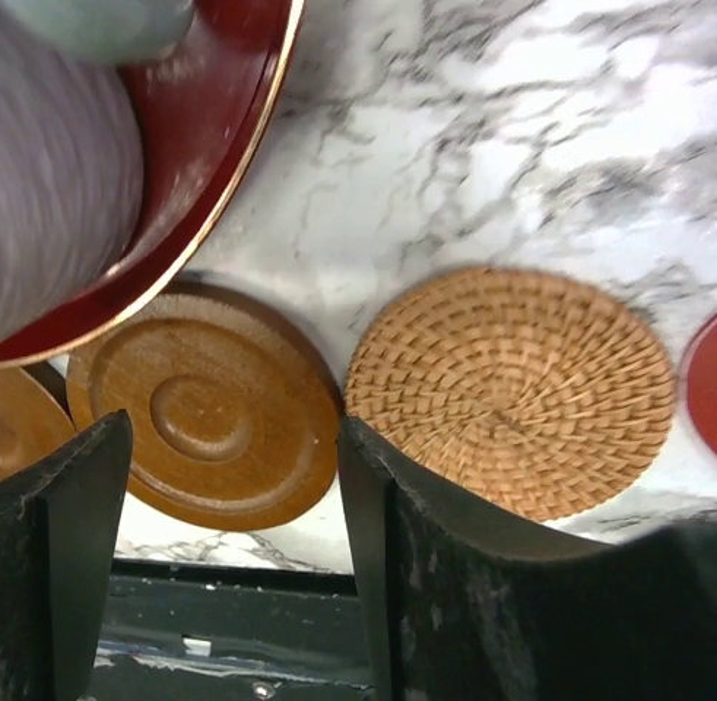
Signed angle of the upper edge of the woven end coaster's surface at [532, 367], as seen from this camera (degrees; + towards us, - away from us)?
29
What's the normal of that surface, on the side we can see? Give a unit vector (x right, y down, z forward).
[-0.12, 0.46, -0.88]
